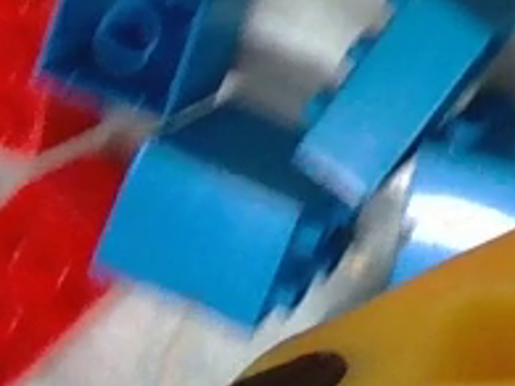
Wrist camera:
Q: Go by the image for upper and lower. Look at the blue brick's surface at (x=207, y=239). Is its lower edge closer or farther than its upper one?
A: farther
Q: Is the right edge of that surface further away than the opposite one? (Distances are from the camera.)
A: no
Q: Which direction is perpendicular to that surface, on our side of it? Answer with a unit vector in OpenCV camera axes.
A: [-0.48, 0.35, -0.80]
